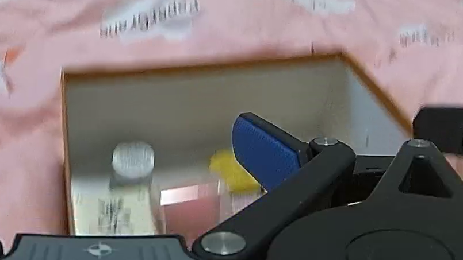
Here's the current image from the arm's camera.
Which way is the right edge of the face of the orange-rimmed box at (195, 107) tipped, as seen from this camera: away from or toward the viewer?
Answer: away
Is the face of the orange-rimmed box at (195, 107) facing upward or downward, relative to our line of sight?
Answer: down
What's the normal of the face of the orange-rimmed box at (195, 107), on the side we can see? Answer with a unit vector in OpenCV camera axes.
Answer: [0.34, 0.65, -0.68]
